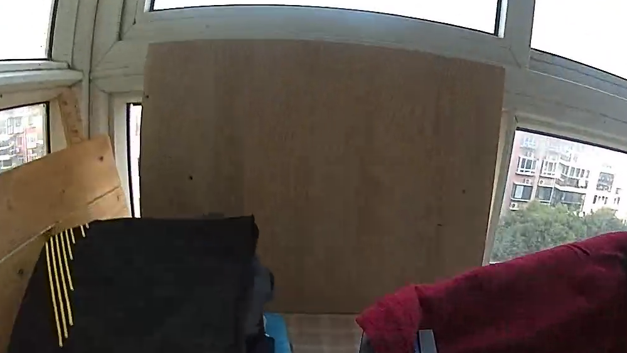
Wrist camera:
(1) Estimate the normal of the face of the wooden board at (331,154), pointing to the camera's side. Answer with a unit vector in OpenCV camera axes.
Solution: x=0.01, y=0.12, z=-0.99
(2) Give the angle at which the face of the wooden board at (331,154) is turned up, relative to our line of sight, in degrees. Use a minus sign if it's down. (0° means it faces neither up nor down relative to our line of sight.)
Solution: -4
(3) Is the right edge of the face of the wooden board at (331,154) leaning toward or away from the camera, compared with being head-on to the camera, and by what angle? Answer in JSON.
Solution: {"direction": "away", "degrees": 3}
